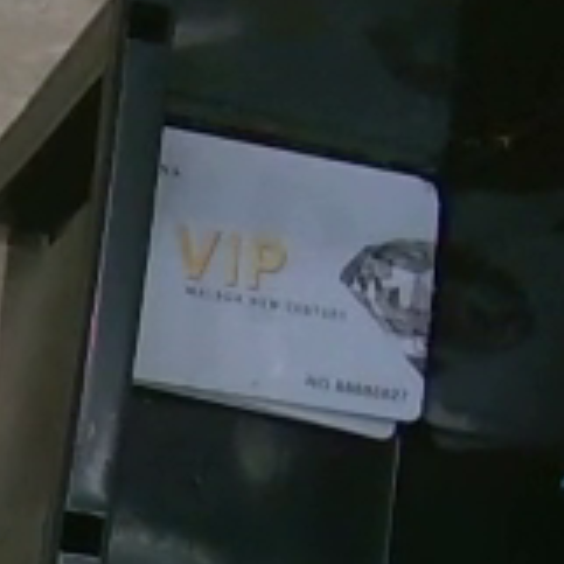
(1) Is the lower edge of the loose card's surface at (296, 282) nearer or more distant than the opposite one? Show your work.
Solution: Normal (right, down, forward): (0.49, -0.27, -0.83)
Result: nearer
